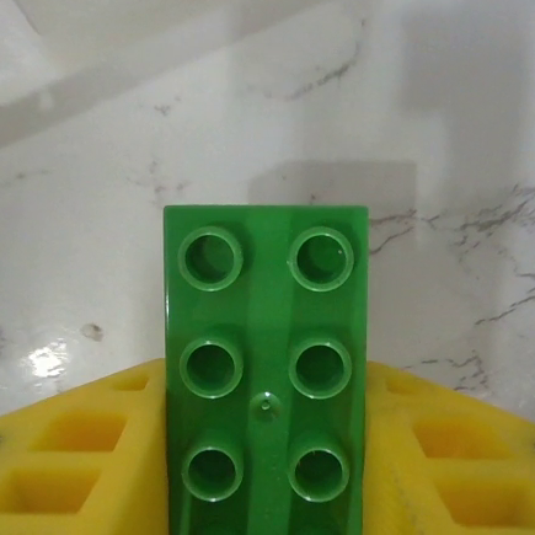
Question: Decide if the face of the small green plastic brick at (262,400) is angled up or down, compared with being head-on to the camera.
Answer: down

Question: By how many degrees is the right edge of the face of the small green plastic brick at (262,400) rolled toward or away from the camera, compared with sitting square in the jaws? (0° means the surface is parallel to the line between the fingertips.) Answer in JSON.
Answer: {"direction": "none", "degrees": 0}

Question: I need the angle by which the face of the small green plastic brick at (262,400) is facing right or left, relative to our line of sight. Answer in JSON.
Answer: {"direction": "left", "degrees": 1}

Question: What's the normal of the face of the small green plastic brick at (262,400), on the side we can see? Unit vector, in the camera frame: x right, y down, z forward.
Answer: (0.00, 0.12, -0.99)

